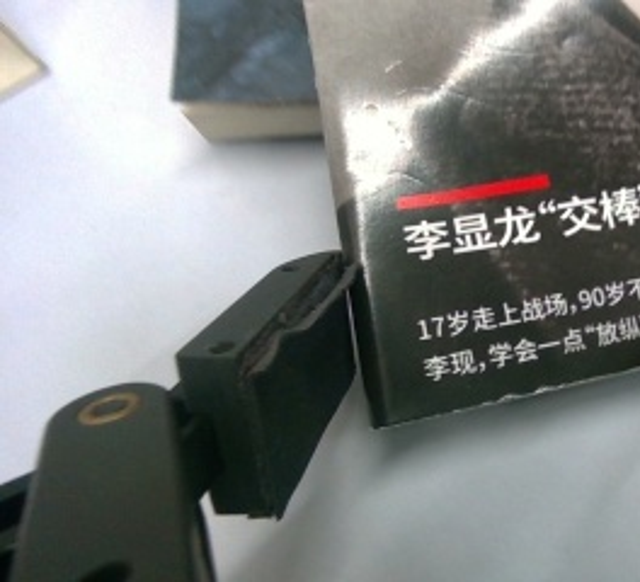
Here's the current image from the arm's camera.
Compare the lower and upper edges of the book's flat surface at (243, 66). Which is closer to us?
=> Lower
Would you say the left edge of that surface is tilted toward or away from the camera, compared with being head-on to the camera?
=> Away
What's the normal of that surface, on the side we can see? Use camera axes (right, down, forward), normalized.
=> x=-0.27, y=-0.18, z=-0.95
